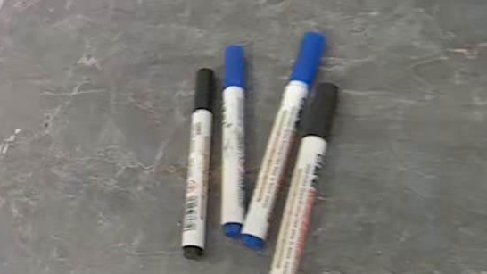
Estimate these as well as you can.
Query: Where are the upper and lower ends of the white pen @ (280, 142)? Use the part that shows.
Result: (315, 32) and (248, 246)
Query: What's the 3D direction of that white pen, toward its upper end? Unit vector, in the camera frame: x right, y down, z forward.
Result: [0.28, -0.88, 0.37]
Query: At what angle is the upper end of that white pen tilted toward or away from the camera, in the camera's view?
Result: away from the camera by 23°
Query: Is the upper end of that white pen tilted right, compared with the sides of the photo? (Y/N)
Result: Y
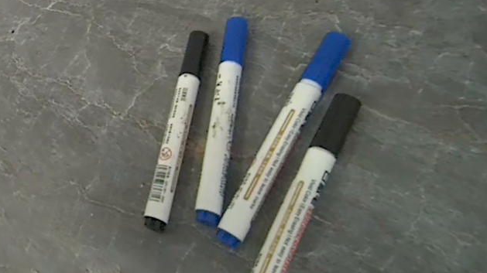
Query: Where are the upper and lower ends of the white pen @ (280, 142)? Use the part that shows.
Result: (342, 33) and (222, 243)
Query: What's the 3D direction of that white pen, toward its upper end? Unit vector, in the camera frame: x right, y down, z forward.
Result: [0.47, -0.83, 0.30]
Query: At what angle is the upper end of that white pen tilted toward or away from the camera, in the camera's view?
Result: away from the camera by 19°
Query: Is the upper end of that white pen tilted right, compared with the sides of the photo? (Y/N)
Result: Y
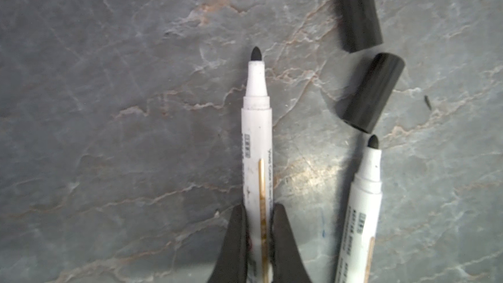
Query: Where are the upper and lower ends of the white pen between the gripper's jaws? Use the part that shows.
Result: (255, 47) and (259, 282)
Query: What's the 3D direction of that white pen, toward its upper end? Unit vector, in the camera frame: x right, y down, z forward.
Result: [-0.02, -0.98, -0.19]
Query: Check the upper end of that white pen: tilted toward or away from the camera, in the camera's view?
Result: toward the camera
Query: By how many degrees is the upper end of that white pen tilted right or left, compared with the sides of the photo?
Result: left by 1°
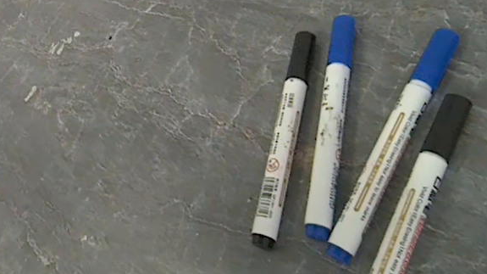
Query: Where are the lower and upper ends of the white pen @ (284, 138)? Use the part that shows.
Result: (262, 247) and (306, 31)
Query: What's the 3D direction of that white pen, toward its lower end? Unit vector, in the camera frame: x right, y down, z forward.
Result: [-0.23, 0.90, -0.36]
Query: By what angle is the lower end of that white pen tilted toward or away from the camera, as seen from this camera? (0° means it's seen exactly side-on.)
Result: toward the camera by 23°
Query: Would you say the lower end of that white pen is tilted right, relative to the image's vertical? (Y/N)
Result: N
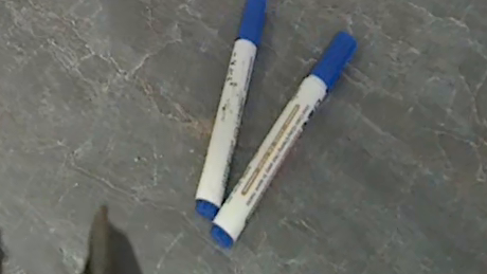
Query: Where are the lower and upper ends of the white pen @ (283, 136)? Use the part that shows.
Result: (215, 241) and (350, 34)
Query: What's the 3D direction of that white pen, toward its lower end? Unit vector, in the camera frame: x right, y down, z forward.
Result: [-0.57, 0.76, -0.31]
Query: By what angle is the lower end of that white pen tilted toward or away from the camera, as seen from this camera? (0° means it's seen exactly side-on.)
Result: toward the camera by 20°
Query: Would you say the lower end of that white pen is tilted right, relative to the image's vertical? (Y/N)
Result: N
